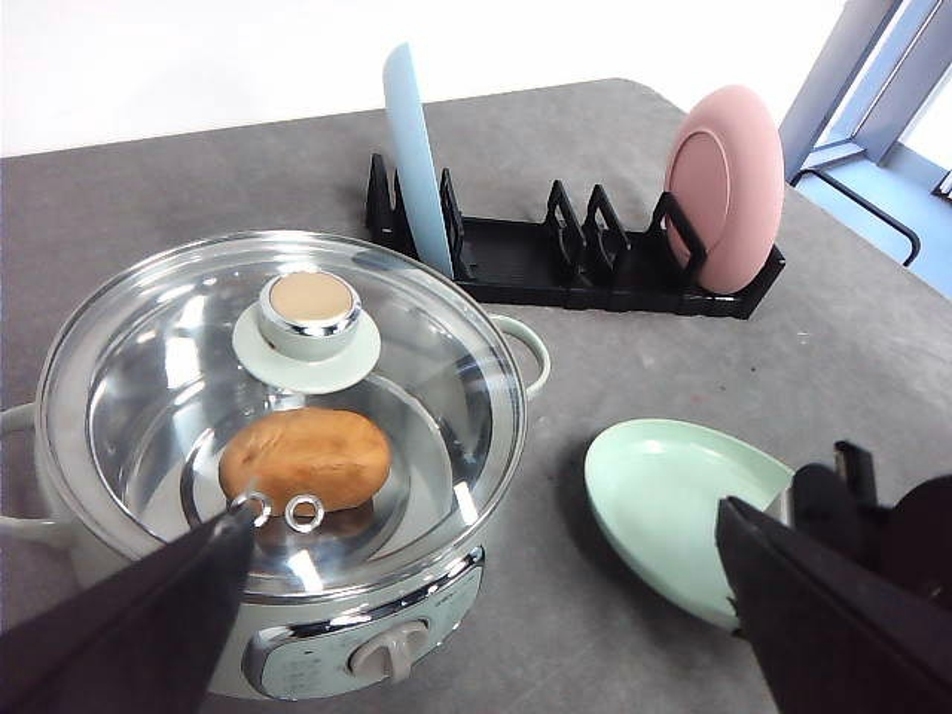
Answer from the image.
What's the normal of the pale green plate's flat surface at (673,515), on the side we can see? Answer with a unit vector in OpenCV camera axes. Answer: x=0.19, y=-0.69, z=-0.70
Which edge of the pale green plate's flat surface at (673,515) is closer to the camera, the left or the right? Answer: Left
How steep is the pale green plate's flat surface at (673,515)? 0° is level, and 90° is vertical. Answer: 1°
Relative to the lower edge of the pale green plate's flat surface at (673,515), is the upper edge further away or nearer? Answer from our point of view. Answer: Further away
